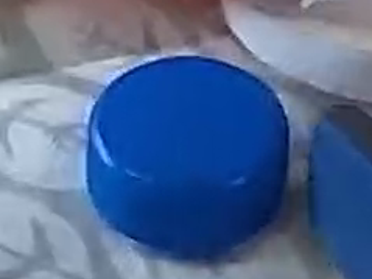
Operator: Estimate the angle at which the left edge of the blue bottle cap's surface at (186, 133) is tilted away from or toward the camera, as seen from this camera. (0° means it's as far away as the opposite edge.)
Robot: 0°
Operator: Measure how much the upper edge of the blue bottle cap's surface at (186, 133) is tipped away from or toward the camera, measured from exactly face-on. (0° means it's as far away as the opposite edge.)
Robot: away by 38°
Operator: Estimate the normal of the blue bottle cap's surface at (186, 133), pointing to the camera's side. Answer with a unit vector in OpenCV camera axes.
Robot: [0.00, -0.62, -0.79]
